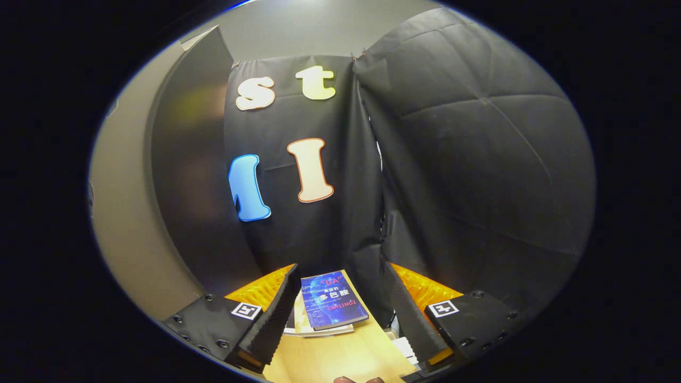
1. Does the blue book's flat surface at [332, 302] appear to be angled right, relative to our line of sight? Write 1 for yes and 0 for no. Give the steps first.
Normal (right, down, forward): [-0.16, -0.96, -0.22]
Result: 0
